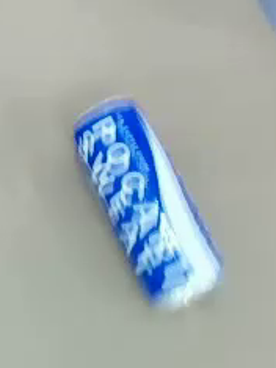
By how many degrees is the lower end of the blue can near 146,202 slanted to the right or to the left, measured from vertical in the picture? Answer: To the right by 26°.
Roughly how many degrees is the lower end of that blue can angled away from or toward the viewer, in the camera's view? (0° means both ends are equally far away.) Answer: Toward the viewer by 13°.
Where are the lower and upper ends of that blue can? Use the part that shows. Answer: 193,301 and 96,105
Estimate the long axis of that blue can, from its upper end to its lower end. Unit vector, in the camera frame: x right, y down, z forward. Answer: [0.42, 0.87, -0.25]
